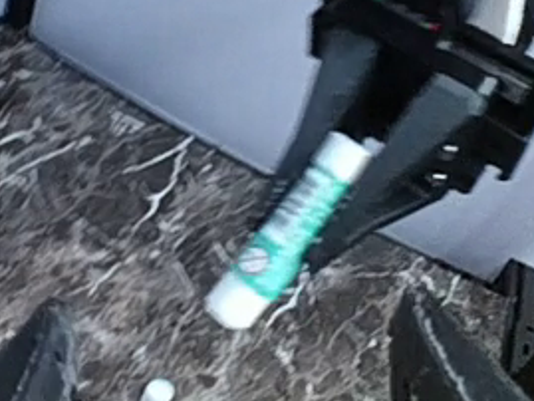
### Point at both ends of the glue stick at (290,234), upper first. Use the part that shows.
(353,140) and (223,325)

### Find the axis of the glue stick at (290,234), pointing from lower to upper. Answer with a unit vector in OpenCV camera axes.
x=0.56, y=-0.83, z=-0.02

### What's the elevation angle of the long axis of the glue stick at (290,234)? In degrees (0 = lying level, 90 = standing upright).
54 degrees

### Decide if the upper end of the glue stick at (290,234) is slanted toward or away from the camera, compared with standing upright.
away

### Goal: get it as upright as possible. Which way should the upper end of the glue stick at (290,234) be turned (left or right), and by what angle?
turn it 9 degrees left

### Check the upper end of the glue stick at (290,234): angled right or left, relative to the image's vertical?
right

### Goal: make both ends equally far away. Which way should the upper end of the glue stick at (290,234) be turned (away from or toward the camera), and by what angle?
turn it 2 degrees away from the camera

